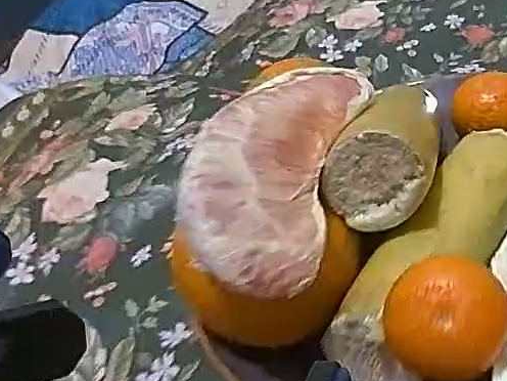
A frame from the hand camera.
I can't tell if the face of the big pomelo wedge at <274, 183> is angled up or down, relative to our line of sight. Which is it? Up.
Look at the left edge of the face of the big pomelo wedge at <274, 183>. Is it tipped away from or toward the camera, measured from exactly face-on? Toward.
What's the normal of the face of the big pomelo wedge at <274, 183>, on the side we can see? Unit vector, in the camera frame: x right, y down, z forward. x=0.29, y=-0.56, z=-0.78
